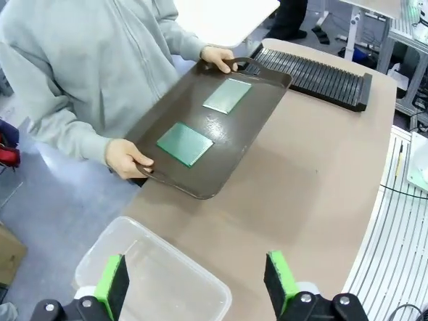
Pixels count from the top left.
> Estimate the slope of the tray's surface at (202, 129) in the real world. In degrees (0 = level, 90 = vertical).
5 deg
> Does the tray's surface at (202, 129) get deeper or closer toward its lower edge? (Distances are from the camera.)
closer
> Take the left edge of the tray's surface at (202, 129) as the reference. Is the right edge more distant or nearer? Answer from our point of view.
nearer
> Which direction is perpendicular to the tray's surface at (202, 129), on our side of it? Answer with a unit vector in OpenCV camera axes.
(-0.23, -0.56, -0.80)
